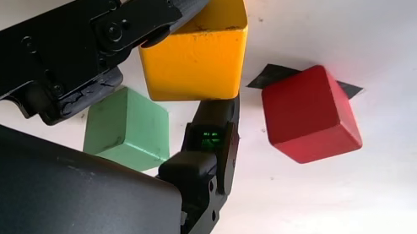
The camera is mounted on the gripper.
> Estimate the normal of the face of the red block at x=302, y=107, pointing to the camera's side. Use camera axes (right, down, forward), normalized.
(-0.57, -0.38, -0.73)
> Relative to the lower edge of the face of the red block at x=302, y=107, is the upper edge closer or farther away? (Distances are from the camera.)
farther away
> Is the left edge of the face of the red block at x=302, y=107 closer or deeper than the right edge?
deeper
